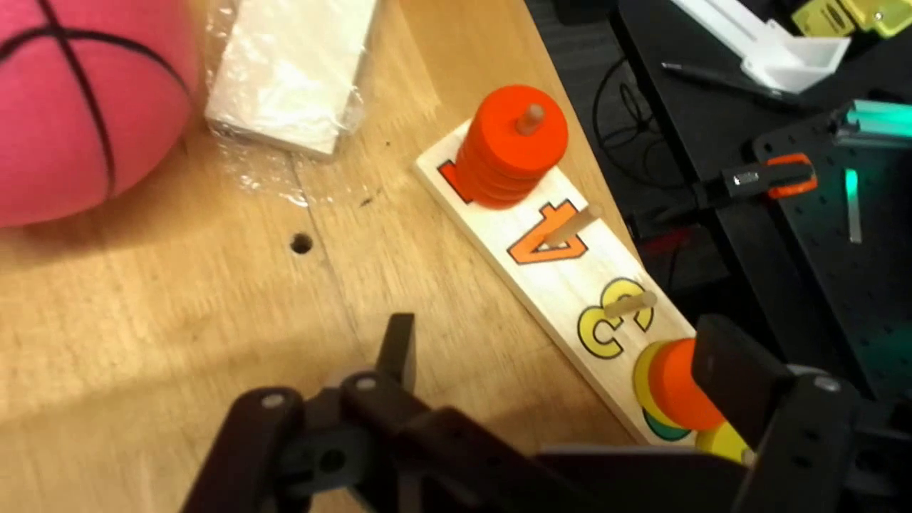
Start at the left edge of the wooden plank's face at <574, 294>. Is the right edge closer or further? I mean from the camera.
further
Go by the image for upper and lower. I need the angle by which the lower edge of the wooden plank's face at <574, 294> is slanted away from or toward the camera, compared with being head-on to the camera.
10° toward
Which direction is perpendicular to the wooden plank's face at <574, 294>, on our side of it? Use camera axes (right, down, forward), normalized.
(0.20, -0.22, -0.96)
